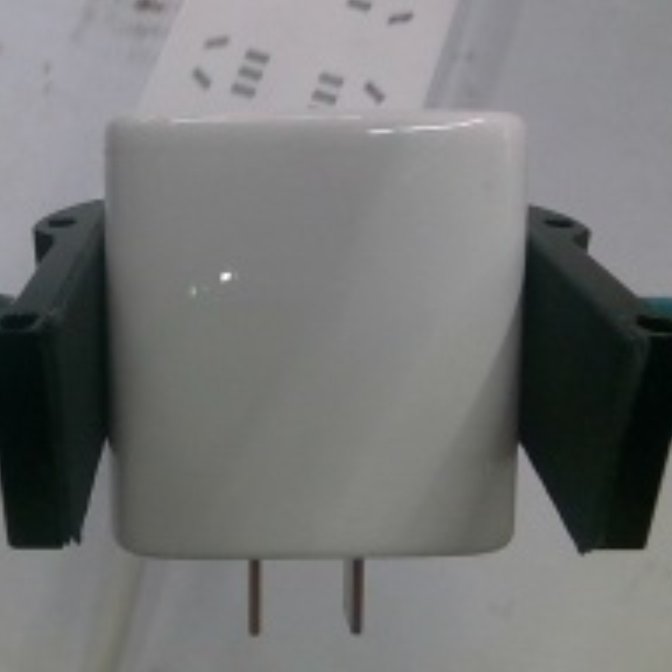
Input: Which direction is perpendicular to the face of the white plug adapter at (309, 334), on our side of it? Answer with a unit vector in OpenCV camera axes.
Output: (0.16, 0.20, -0.97)
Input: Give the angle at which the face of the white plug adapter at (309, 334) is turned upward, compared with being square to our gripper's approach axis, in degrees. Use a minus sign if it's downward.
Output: 12
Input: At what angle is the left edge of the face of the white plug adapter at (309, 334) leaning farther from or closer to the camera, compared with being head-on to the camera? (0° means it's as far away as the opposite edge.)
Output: closer by 7 degrees
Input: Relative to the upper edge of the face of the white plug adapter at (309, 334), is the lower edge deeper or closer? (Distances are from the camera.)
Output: deeper
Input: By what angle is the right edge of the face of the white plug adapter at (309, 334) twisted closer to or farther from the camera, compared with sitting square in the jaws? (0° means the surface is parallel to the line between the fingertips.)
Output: farther by 2 degrees
